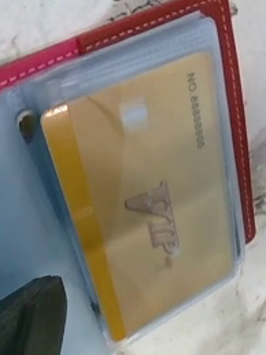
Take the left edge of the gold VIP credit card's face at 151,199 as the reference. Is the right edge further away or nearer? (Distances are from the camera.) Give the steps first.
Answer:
Normal (right, down, forward): x=0.56, y=0.29, z=-0.77
Result: Further away
